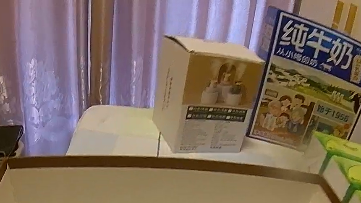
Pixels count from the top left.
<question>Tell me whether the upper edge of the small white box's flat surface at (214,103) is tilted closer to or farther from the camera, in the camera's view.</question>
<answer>Closer to the camera.</answer>
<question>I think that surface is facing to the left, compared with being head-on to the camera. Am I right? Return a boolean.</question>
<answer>False</answer>
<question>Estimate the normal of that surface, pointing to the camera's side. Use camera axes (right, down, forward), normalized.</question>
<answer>x=0.31, y=0.39, z=-0.86</answer>
